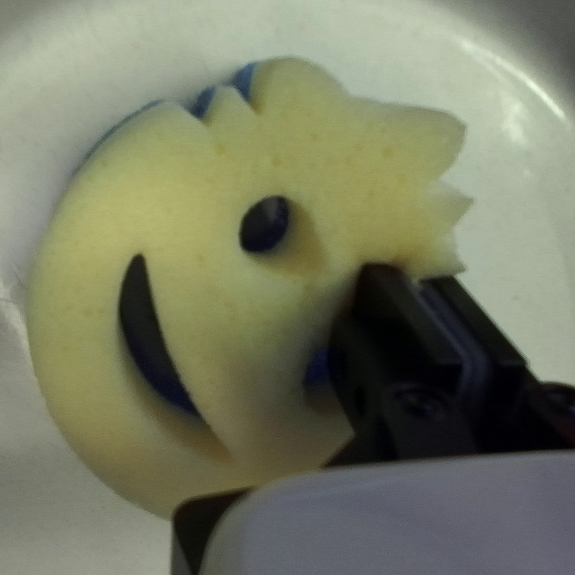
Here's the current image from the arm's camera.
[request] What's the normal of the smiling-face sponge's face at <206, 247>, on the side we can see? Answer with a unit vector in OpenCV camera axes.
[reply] (0.15, 0.17, -0.97)
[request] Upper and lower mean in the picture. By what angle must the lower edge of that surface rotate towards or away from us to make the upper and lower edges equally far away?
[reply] turn it 7° towards us
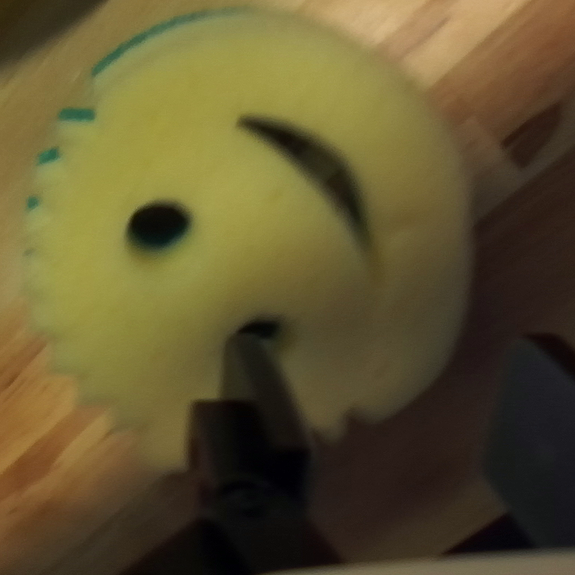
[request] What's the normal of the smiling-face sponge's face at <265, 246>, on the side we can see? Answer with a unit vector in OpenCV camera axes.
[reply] (0.17, 0.35, -0.92)
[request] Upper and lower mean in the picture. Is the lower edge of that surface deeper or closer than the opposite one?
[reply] deeper
